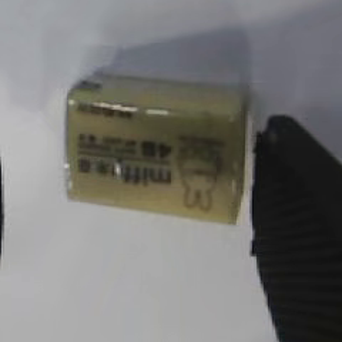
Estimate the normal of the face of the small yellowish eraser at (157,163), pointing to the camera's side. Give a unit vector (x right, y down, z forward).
x=-0.22, y=0.43, z=-0.88
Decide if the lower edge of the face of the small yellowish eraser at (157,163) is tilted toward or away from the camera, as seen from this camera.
away from the camera
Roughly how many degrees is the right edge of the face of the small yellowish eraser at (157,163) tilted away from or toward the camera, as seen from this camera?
toward the camera by 15 degrees
